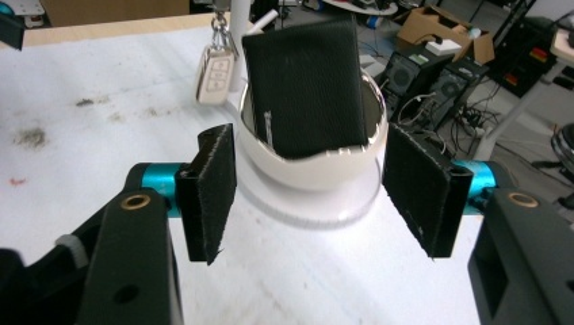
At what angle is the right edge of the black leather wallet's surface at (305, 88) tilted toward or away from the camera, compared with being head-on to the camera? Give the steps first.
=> Normal (right, down, forward): x=-0.29, y=0.16, z=-0.95
Result: toward by 13°
